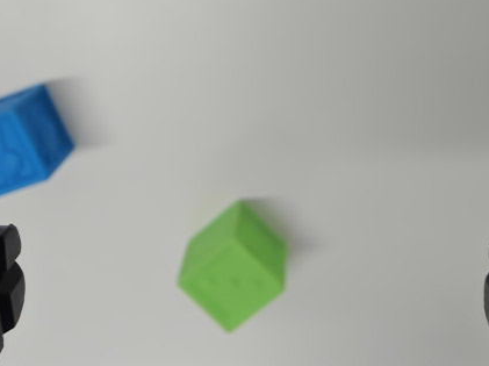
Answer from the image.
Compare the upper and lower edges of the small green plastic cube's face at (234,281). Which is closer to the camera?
the upper edge
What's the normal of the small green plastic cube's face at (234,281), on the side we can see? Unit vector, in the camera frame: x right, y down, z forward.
(-0.04, 0.45, -0.89)
